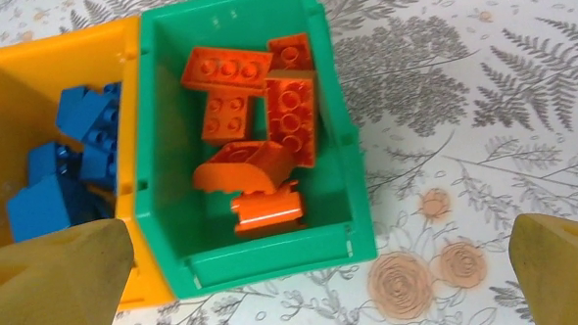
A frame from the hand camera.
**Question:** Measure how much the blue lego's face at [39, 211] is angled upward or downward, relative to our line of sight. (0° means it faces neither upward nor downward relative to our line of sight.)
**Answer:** 18° up

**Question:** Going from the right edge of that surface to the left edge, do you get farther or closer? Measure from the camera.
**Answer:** farther

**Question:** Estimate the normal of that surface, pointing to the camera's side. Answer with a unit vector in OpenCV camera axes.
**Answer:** (-0.17, -0.29, -0.94)

